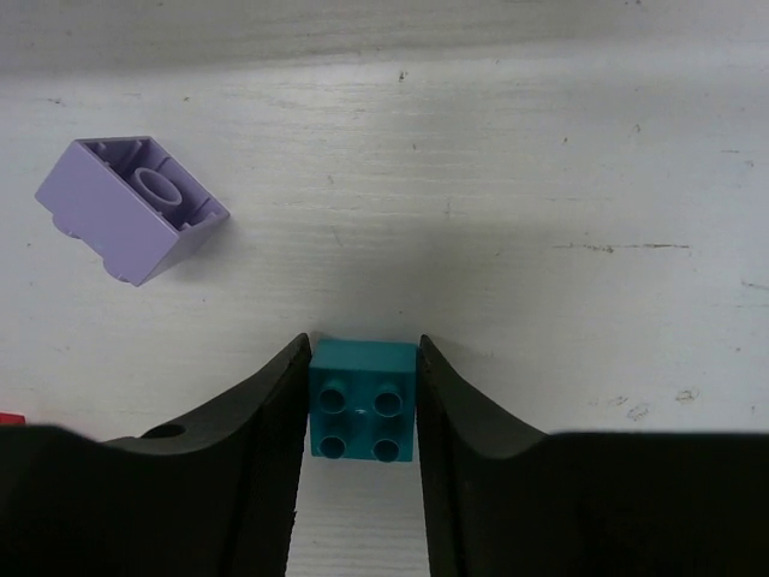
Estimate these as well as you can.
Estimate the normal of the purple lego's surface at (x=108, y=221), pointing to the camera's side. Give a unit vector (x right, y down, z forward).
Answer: [-0.07, 0.30, -0.95]
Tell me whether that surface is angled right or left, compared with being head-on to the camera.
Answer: left
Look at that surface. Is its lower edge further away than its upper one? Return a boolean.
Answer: true
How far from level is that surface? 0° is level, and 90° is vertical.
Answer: 1°
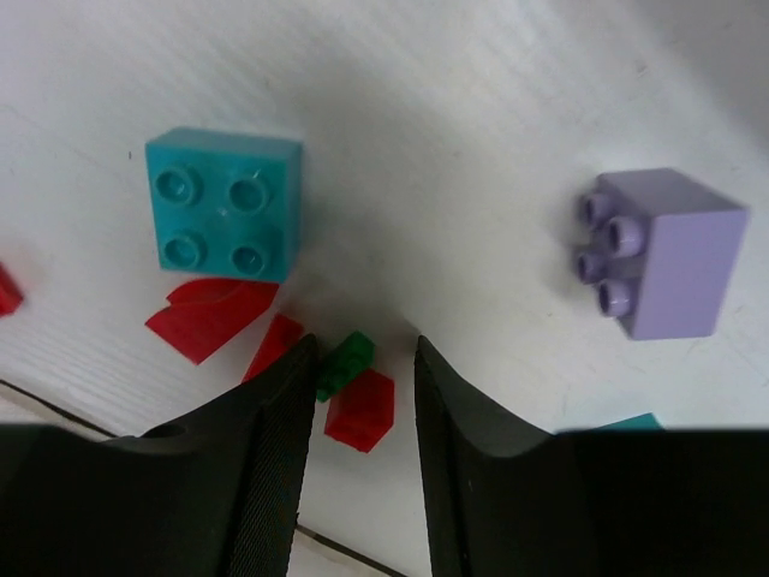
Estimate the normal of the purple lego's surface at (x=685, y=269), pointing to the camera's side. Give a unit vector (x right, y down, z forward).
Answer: [-0.02, 0.47, -0.88]
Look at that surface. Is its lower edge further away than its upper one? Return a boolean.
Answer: true
